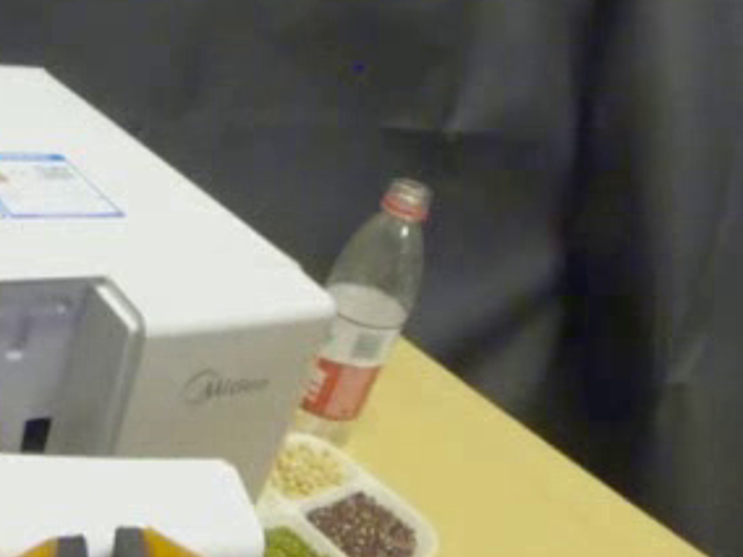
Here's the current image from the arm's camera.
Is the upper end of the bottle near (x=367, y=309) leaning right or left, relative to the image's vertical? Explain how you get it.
Ends: upper (x=408, y=179); lower (x=319, y=437)
Result: Right
